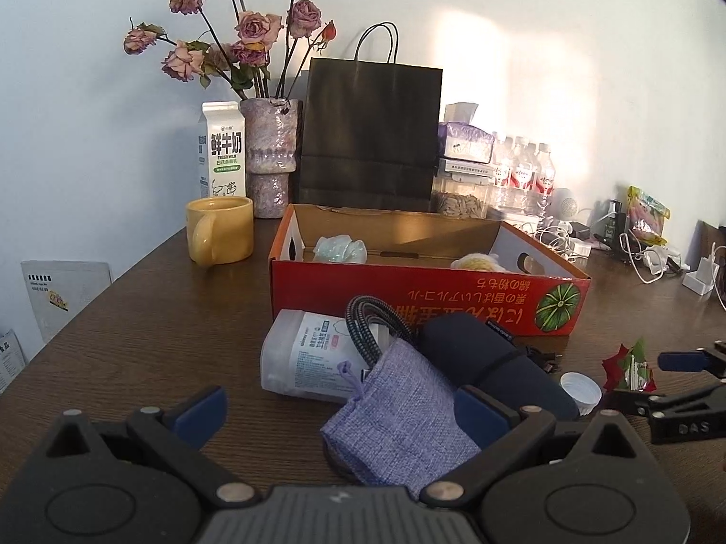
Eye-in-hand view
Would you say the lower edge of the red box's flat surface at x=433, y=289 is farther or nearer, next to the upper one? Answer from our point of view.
farther

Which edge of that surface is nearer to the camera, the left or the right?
the left edge

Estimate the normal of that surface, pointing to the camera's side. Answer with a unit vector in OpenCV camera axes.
[0.07, 0.42, -0.90]

